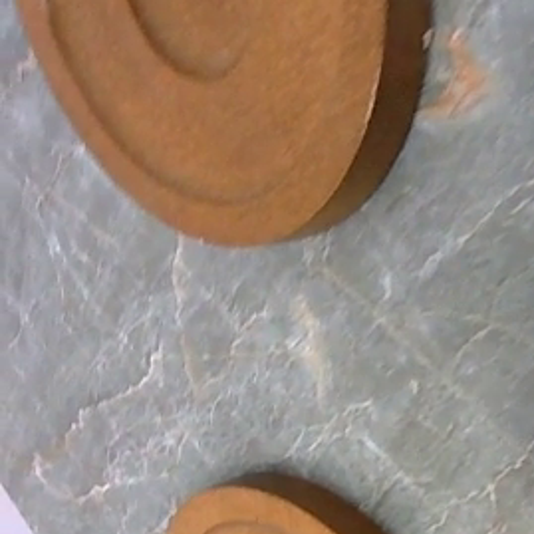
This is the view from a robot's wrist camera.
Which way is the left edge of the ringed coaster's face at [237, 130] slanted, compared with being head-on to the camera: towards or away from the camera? away
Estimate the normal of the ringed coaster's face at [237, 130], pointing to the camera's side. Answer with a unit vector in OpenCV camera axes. x=-0.78, y=0.08, z=-0.62
